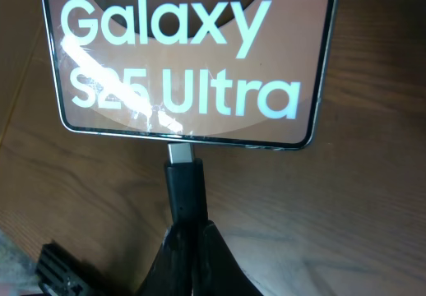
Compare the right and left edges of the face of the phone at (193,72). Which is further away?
Left.
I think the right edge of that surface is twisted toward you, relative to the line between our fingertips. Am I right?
Yep.
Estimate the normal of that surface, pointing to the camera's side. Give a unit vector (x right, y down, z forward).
[-0.10, 0.30, -0.95]
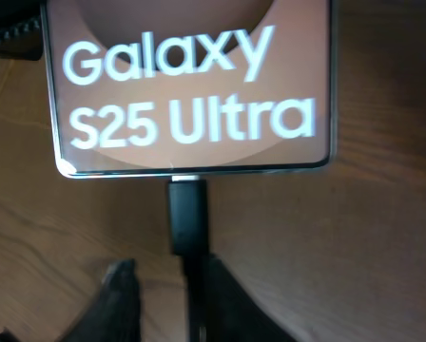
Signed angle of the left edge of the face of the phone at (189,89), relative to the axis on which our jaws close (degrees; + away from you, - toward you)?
11
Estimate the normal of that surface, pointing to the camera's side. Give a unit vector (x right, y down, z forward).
[-0.02, 0.15, -0.99]
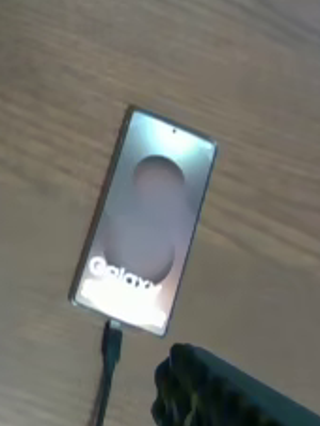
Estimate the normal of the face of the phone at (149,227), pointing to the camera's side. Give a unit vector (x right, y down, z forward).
[0.49, -0.11, -0.87]
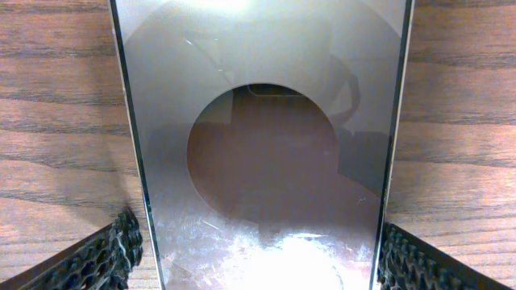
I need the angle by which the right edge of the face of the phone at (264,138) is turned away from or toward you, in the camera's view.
Away by 1 deg.
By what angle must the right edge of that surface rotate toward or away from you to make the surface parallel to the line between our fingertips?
0 deg.
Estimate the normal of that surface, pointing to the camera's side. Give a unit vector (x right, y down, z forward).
[-0.01, 0.30, -0.95]
